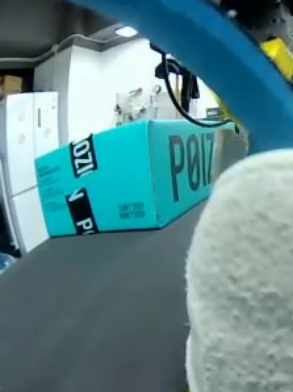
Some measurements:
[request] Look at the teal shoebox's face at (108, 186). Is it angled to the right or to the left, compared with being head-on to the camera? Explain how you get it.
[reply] Normal (right, down, forward): [-0.51, 0.24, -0.82]
Result: To the left.
